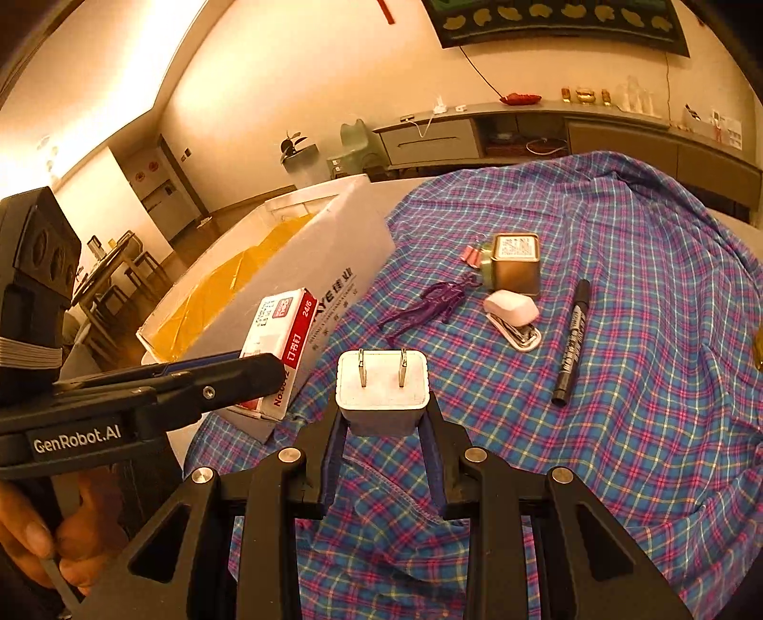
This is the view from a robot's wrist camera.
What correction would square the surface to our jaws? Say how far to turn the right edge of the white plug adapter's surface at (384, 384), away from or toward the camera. turn it away from the camera by 2 degrees
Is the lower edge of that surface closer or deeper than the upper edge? closer
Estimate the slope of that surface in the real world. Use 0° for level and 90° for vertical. 19 degrees
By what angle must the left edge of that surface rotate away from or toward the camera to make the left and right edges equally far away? turn it toward the camera by 1 degree
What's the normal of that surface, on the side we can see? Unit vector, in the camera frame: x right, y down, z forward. x=-0.03, y=-0.65, z=-0.76
